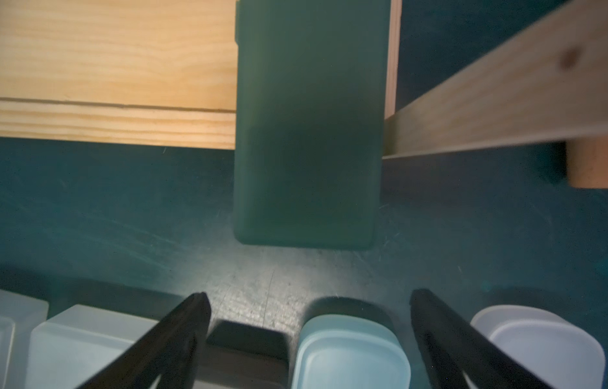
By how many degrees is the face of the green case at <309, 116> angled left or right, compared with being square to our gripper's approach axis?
0 deg
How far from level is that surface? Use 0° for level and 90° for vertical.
1 deg
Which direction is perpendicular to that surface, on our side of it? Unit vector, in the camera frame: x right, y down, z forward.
x=-0.01, y=0.10, z=-0.99
